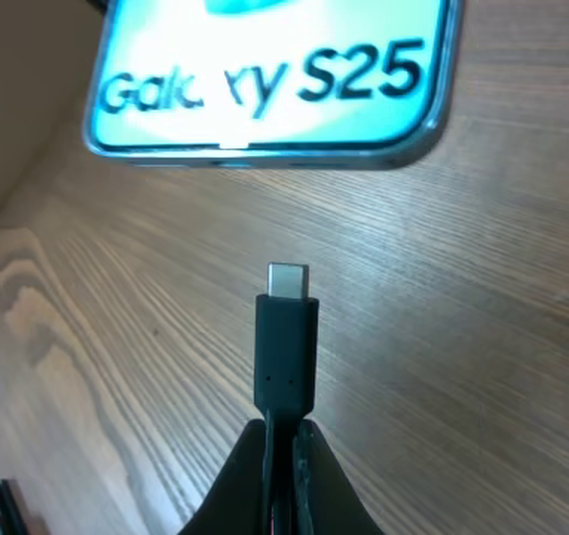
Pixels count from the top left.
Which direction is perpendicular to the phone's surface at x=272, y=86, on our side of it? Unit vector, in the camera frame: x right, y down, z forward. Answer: (-0.42, -0.19, -0.89)
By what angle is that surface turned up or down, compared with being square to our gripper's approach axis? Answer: up by 37 degrees
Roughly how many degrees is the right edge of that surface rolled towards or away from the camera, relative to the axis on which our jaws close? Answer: towards by 25 degrees
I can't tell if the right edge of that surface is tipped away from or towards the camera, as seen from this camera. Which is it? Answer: towards
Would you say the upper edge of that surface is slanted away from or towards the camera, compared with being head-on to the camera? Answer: away
